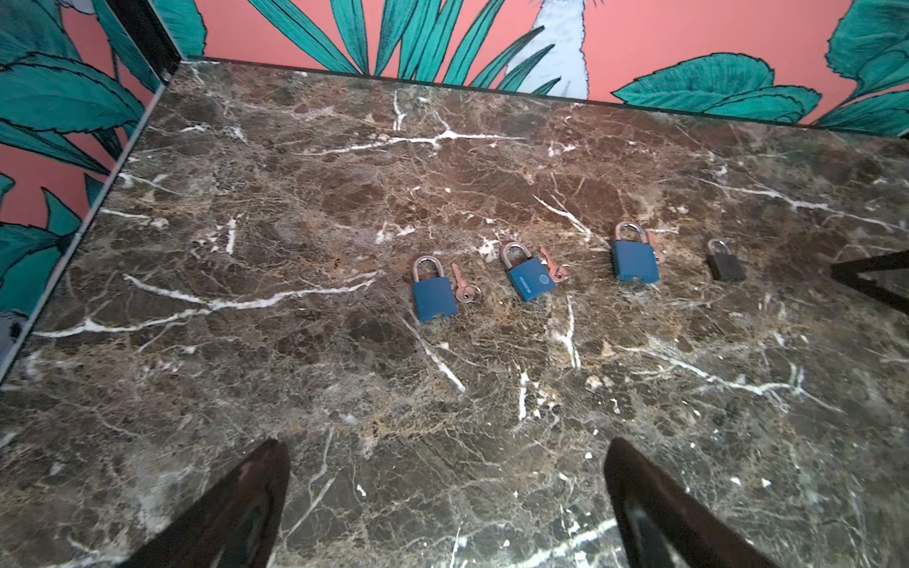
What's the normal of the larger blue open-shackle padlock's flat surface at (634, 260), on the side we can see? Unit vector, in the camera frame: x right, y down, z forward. [0.10, -0.39, -0.91]
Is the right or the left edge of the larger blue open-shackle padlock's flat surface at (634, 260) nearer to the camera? left
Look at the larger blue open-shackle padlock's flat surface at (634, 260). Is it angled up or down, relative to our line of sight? up
